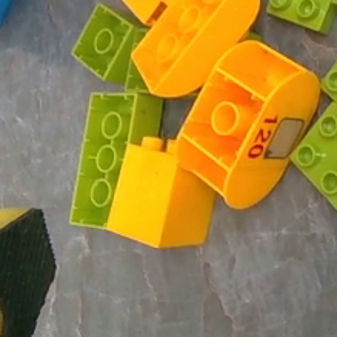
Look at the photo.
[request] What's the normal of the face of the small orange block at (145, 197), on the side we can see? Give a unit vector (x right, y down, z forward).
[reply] [-0.66, -0.04, -0.75]
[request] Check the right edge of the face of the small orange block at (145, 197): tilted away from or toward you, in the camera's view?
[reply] Toward me.
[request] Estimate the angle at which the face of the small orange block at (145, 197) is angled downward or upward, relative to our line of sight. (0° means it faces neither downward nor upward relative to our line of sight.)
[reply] 1 degree upward.
